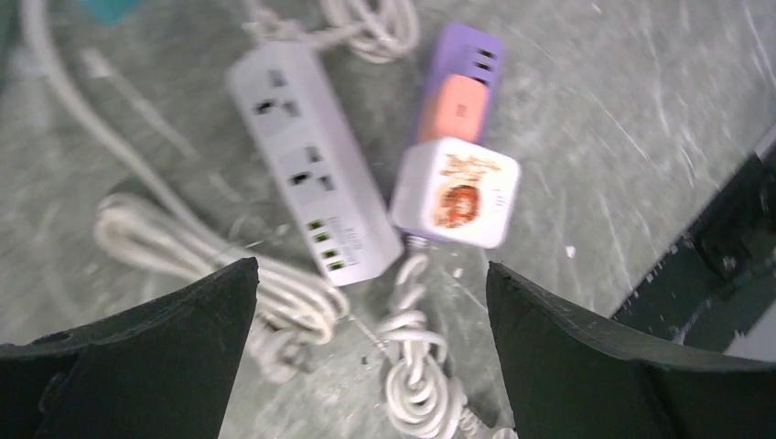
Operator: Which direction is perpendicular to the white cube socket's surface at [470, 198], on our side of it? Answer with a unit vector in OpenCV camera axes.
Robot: [0.30, 0.06, -0.95]
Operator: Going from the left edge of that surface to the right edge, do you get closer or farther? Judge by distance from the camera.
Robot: farther
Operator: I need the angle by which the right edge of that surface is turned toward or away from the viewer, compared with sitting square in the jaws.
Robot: 17° away
